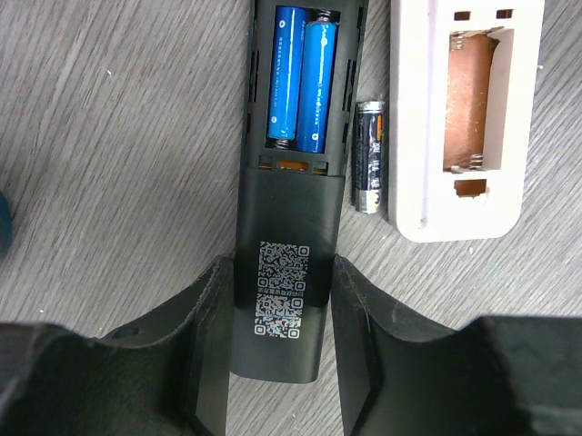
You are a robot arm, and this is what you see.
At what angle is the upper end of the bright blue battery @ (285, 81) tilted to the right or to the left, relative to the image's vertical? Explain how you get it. Ends: upper (291, 7); lower (281, 147)
Result: right by 4 degrees
